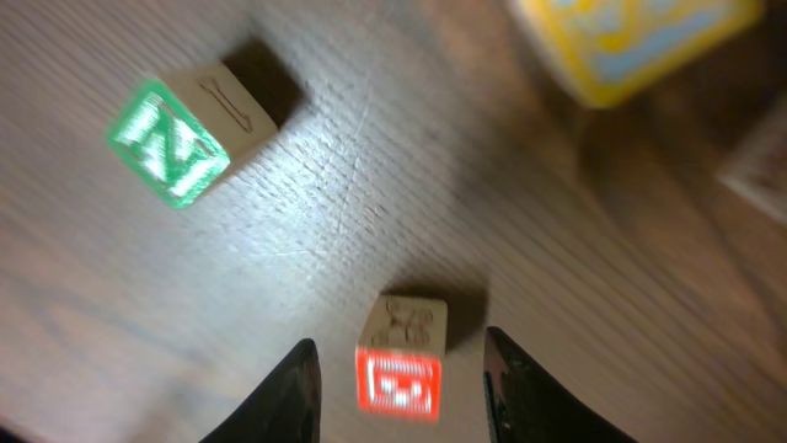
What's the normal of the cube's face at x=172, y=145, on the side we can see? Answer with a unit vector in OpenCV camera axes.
[-0.16, 0.46, -0.87]
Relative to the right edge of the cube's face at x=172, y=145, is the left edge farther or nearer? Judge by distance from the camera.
farther
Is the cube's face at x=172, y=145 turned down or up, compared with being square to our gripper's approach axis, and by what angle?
down by 3°
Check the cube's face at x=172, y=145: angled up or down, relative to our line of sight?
down
